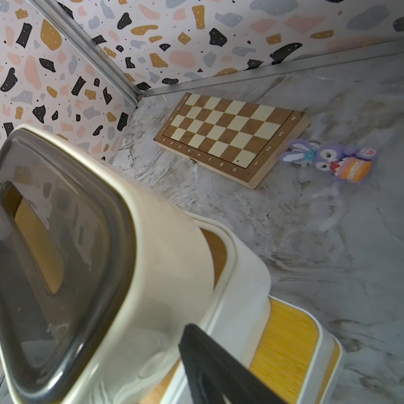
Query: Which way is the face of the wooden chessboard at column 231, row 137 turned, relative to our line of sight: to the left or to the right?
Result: left
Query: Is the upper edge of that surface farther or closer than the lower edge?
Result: farther
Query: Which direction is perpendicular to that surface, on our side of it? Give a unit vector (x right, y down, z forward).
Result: (-0.39, -0.37, -0.84)
